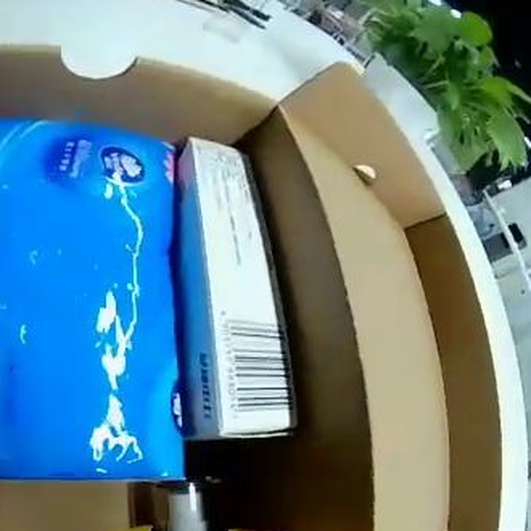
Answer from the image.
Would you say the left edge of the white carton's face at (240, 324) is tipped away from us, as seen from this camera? no
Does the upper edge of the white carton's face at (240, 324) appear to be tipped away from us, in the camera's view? yes
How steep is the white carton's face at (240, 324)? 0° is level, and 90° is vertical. 6°
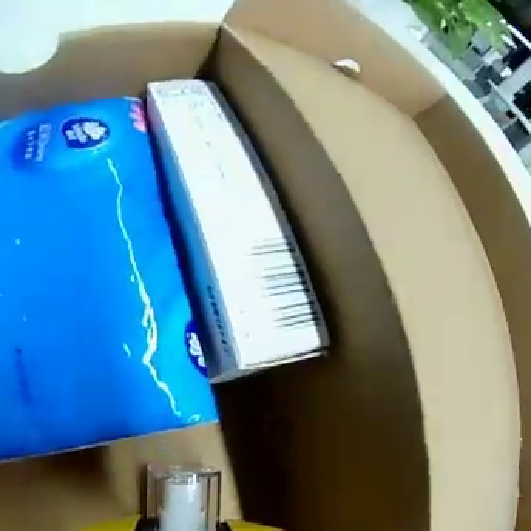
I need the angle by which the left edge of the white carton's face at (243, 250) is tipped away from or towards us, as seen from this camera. 15° towards
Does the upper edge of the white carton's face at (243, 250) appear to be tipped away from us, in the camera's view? yes
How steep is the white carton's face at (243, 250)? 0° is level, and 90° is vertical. 7°
